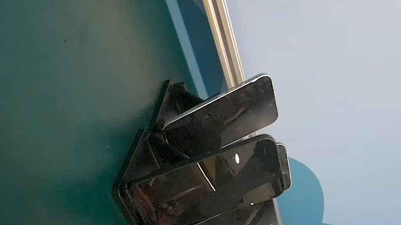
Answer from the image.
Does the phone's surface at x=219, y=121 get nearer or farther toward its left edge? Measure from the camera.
nearer

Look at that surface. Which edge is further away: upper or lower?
the lower edge

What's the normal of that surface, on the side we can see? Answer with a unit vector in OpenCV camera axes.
[0.28, 0.46, -0.84]

